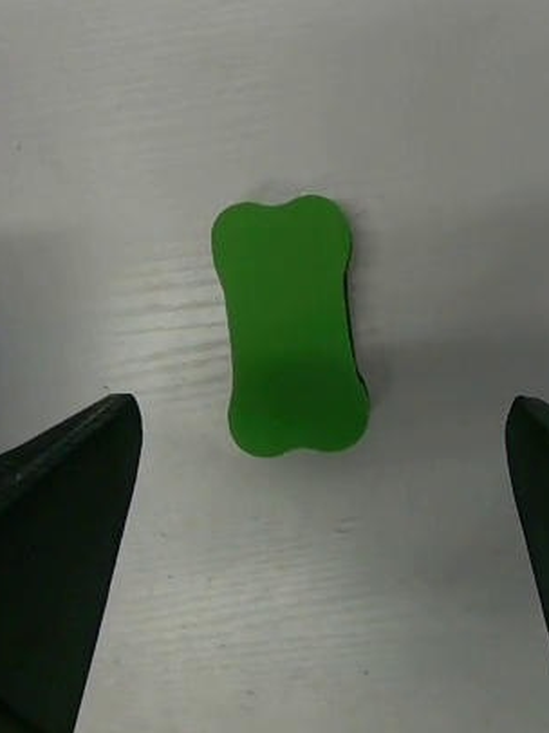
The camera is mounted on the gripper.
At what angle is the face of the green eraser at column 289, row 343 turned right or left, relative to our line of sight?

5° left

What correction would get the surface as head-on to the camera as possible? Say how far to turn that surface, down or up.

turn it 4° up

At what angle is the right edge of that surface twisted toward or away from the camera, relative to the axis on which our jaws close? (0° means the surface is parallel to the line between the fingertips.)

3° toward

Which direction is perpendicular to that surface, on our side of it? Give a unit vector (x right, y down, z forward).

(-0.12, 0.11, -0.99)

